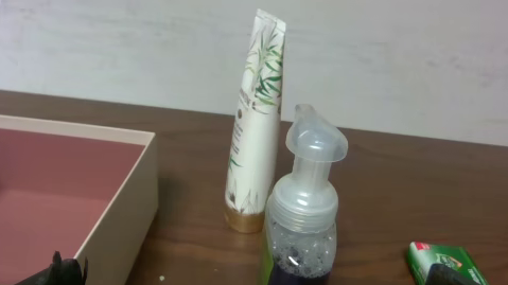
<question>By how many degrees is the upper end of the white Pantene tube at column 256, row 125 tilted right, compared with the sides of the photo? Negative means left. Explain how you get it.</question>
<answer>Ends: upper column 270, row 11; lower column 242, row 231
Result: 7</answer>
